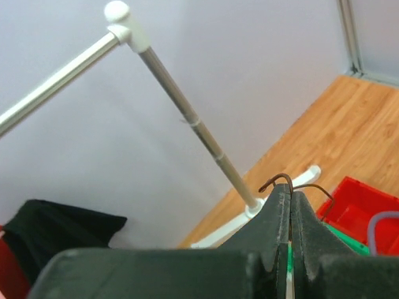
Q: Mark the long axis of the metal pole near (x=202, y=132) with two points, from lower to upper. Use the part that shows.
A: (x=255, y=207) and (x=144, y=50)
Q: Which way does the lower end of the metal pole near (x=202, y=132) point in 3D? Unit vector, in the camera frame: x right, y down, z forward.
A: x=0.43, y=0.57, z=0.70
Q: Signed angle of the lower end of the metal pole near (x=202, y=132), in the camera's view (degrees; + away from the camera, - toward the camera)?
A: 46
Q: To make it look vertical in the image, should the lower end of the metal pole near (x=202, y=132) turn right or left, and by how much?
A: Turn it 35° left.
